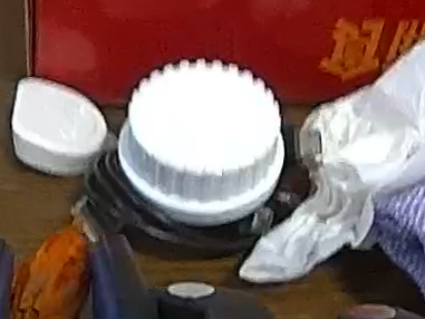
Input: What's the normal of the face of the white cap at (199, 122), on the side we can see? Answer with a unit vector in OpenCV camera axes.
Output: (0.09, -0.62, -0.78)
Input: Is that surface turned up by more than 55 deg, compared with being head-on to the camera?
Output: No
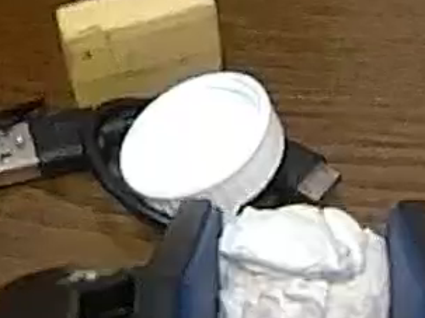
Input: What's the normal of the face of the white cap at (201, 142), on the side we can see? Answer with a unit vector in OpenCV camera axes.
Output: (-0.39, -0.54, -0.75)
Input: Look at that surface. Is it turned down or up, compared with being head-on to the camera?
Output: Up
